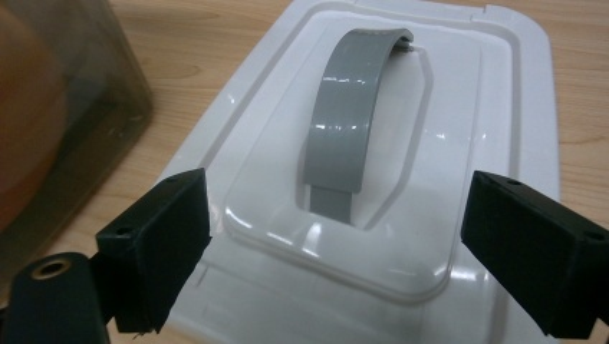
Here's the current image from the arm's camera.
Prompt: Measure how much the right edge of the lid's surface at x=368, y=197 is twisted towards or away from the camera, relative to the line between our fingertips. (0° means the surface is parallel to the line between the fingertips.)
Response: Towards by 1°.

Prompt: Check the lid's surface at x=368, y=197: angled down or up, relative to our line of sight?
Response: Up.

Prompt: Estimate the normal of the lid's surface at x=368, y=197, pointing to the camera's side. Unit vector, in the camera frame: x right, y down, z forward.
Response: x=0.00, y=-0.56, z=-0.83

